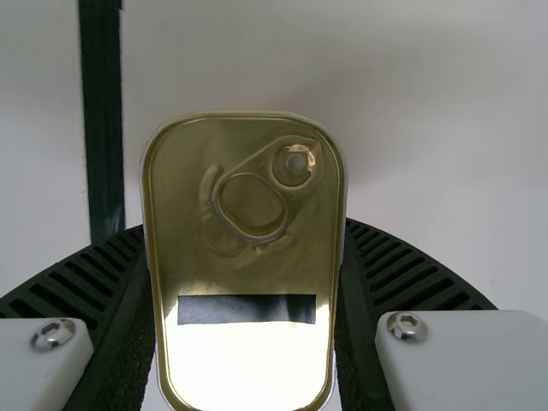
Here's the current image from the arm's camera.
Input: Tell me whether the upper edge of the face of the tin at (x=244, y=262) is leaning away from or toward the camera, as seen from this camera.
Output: Toward.
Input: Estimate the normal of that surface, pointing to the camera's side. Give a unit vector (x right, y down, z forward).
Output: [0.03, 0.17, -0.99]
